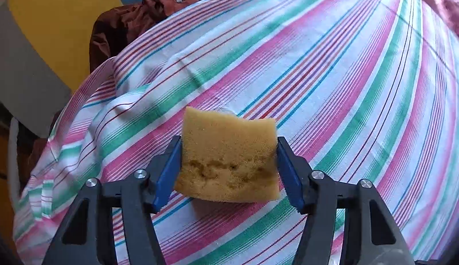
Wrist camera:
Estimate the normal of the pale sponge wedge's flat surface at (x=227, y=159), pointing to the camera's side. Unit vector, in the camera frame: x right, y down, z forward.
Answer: (0.00, -0.05, -1.00)
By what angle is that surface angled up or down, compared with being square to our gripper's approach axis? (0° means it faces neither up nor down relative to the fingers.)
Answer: up by 31°
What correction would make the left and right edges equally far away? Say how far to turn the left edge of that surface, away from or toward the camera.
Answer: 0°
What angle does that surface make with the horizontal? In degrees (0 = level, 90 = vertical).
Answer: 14°
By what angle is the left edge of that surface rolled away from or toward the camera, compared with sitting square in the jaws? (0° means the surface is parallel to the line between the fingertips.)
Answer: away by 1°
